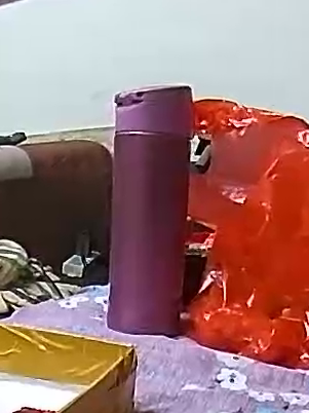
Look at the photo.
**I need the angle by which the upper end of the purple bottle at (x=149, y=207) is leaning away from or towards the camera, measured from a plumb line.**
5 deg away

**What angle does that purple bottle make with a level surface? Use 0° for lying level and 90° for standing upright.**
83 deg

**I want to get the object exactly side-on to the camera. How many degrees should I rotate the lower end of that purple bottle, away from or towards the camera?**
turn it 1 deg towards the camera

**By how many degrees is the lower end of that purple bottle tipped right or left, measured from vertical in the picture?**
3 deg left

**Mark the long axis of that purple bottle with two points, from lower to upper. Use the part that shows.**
(x=141, y=333) and (x=155, y=83)

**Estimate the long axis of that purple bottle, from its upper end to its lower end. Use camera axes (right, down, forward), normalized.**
x=-0.08, y=1.00, z=0.01

